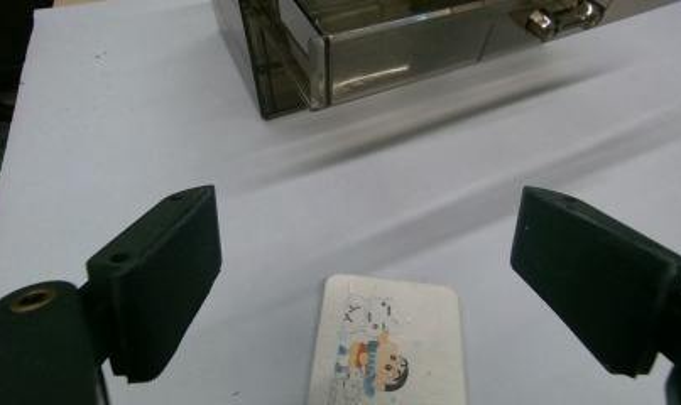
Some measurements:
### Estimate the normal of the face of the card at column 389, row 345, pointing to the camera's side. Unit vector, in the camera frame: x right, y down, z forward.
(0.00, -0.60, -0.80)

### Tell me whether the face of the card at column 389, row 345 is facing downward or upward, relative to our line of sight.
upward

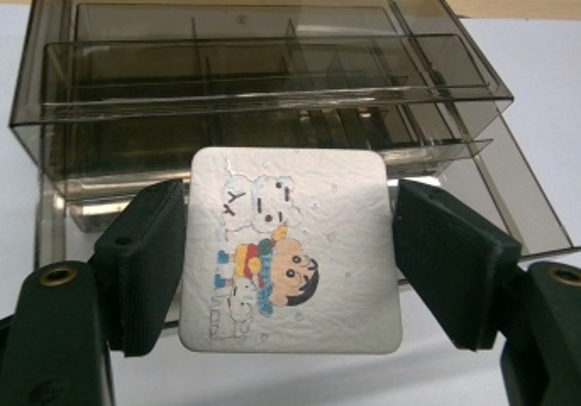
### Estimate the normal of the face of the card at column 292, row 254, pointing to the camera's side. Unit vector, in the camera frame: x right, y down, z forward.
(0.11, -0.32, -0.94)

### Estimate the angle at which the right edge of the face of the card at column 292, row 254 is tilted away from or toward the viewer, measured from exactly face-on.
away from the viewer by 7 deg

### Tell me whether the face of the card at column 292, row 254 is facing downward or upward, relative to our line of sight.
upward

